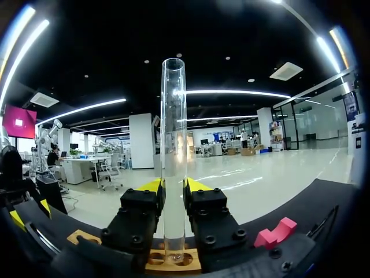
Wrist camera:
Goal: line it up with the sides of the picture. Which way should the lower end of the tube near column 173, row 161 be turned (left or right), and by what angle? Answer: 0°.
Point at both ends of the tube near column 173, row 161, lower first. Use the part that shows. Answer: column 175, row 262 and column 174, row 58
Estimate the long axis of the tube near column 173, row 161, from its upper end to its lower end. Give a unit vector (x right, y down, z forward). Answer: (0.01, 1.00, -0.09)
